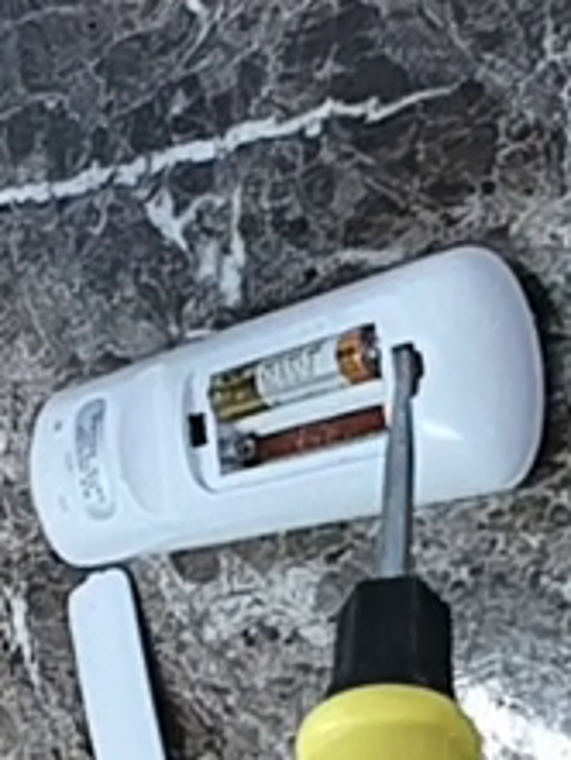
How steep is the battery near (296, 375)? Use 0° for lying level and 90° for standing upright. 1 degree
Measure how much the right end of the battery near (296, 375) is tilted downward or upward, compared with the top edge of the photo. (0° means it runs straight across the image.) 17 degrees up
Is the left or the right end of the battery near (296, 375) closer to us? right
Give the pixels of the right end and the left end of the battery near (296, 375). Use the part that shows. (382, 349) and (210, 401)
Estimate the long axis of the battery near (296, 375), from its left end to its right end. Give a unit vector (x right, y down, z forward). (0.71, -0.22, -0.67)
